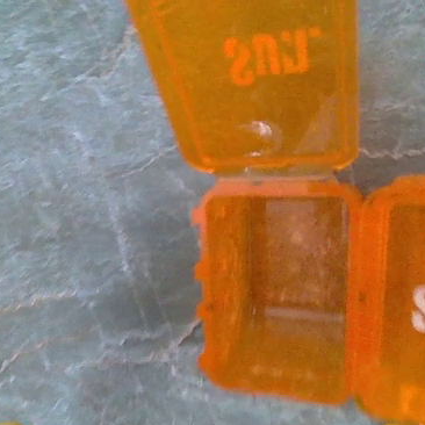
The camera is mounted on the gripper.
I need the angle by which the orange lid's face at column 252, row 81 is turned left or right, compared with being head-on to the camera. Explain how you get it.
Normal (right, down, forward): (-0.25, 0.69, -0.67)
Result: 13° left
